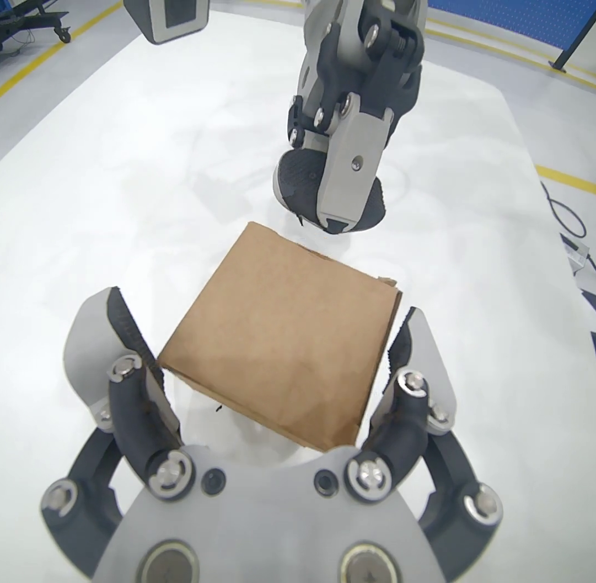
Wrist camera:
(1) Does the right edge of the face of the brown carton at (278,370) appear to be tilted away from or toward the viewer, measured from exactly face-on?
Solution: away from the viewer
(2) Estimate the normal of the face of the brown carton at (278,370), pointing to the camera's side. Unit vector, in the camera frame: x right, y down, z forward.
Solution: (0.25, -0.29, -0.92)
